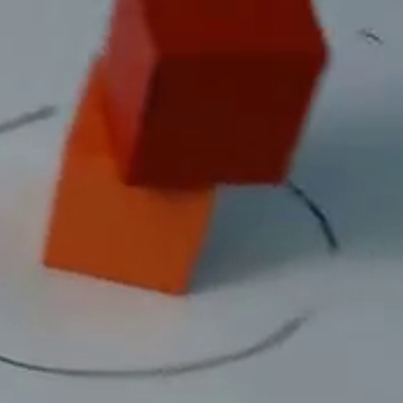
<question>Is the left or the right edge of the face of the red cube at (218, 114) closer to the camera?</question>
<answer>left</answer>
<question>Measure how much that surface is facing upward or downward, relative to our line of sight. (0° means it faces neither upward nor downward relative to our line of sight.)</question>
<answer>down by 41°</answer>
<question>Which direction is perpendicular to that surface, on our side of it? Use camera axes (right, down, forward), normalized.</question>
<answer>[0.18, 0.68, -0.71]</answer>
